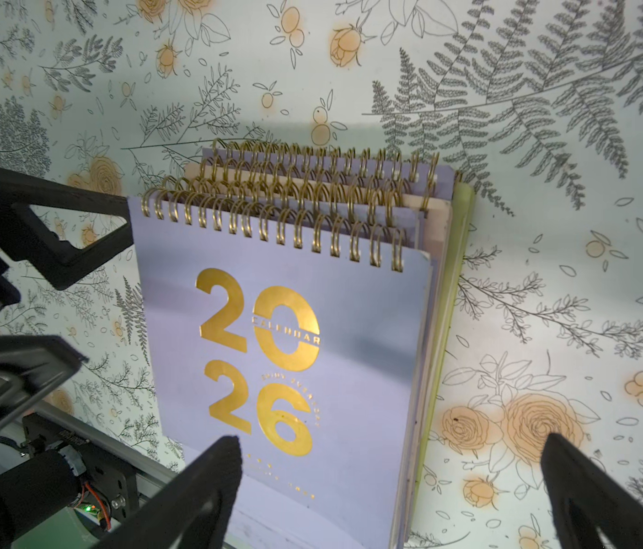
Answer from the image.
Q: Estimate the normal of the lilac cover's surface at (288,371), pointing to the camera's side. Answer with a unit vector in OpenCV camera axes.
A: x=-0.54, y=0.24, z=-0.81
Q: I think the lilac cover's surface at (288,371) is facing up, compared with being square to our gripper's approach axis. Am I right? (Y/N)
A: Y
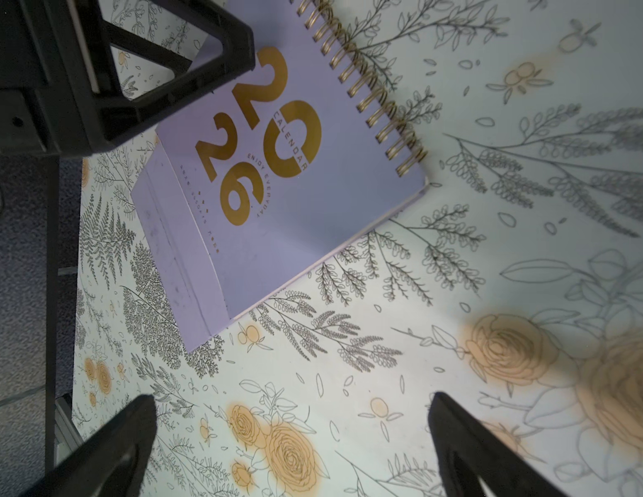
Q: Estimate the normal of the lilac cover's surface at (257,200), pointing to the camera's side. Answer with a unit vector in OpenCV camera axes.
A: x=-0.46, y=0.09, z=-0.88
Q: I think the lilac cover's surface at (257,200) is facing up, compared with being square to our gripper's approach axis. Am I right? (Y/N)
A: Y
